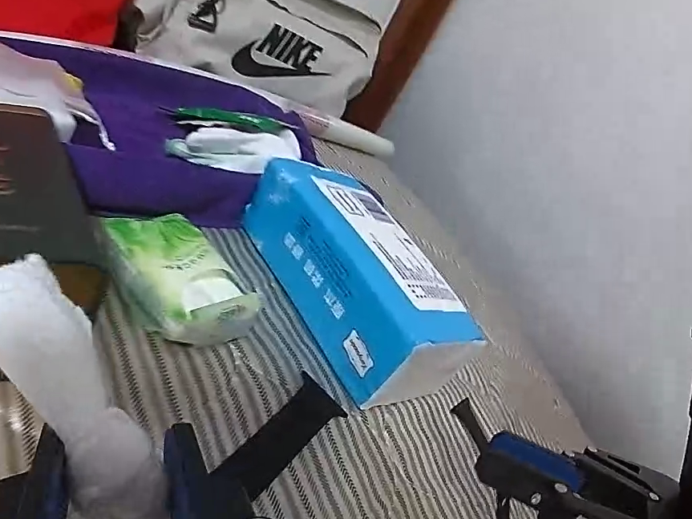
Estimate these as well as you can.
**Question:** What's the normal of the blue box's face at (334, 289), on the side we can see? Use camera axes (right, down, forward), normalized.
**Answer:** (-0.67, -0.01, -0.74)

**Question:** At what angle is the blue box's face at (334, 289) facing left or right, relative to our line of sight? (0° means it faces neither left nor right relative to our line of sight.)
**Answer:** 44° left

